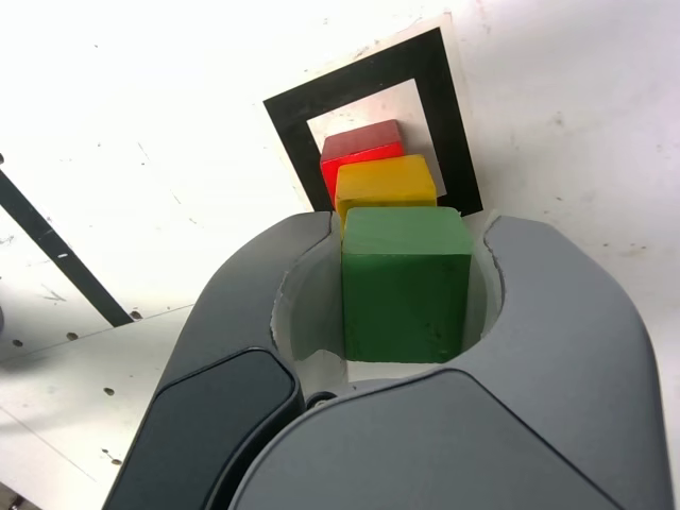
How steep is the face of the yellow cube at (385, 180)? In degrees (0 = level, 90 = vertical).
89 degrees
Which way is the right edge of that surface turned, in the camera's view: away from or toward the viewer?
toward
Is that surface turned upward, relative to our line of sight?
yes
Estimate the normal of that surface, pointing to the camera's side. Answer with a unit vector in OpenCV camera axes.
[-0.13, -0.82, -0.55]
